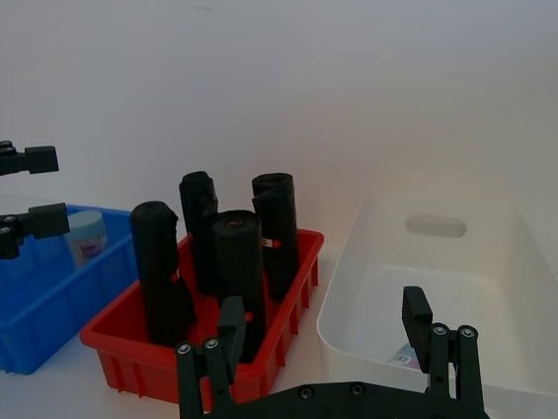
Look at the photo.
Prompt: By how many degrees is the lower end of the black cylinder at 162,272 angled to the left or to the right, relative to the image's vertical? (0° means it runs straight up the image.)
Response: right by 10 degrees

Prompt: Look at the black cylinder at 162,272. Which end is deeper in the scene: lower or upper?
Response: lower

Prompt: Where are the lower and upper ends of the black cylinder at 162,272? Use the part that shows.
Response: 175,345 and 149,201

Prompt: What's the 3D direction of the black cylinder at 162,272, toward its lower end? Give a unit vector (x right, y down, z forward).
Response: x=0.03, y=0.89, z=0.46

